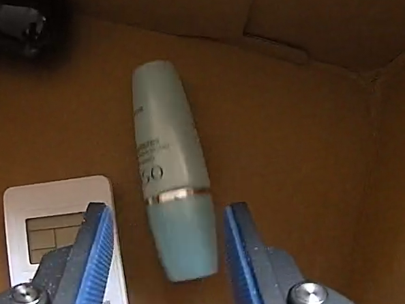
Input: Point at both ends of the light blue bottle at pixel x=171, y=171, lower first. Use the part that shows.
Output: x=192, y=279 and x=151, y=61
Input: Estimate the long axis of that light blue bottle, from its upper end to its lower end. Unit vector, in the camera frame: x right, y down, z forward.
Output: [0.20, 0.96, -0.19]
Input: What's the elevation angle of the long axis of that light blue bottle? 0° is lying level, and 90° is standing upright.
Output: 3 deg
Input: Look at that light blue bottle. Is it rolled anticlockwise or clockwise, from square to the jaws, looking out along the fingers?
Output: anticlockwise
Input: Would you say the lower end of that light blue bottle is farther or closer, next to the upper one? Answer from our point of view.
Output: closer
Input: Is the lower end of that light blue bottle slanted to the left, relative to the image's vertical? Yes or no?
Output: no
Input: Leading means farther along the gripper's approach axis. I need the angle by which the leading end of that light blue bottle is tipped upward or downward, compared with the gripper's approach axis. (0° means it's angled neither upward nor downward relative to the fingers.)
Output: 57 deg up
